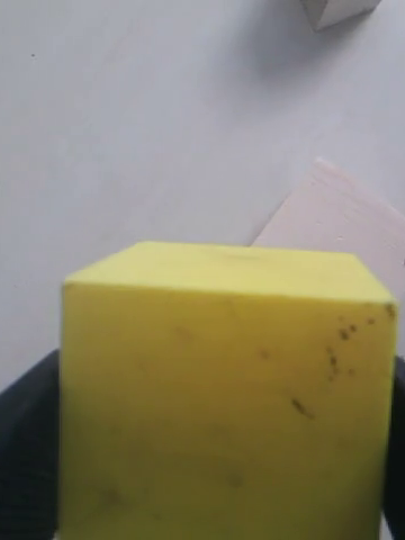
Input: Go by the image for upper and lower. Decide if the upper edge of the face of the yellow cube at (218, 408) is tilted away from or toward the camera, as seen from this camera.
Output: Toward
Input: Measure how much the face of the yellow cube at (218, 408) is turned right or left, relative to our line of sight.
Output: 7° left
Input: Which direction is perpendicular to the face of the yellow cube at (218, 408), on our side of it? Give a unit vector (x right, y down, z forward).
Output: (-0.14, 0.17, -0.98)
